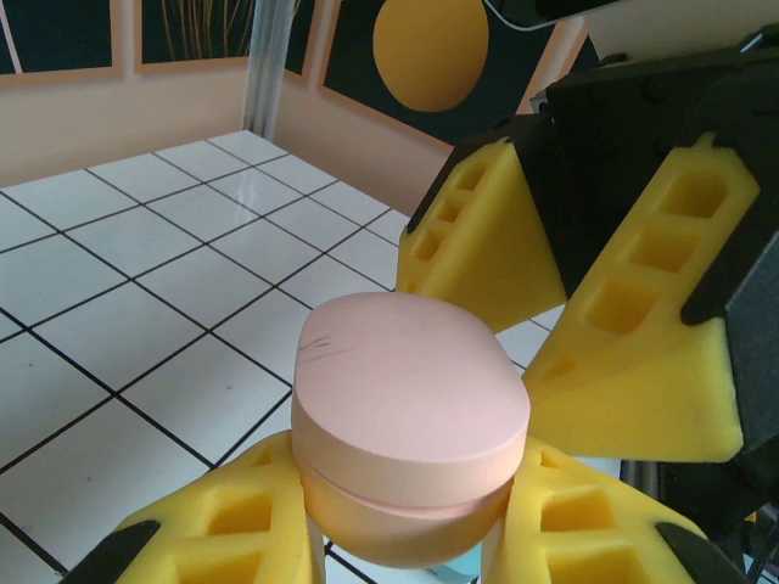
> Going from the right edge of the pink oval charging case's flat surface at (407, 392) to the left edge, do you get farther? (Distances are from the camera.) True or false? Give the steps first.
Normal (right, down, forward): [0.11, -0.83, -0.54]
Result: False.
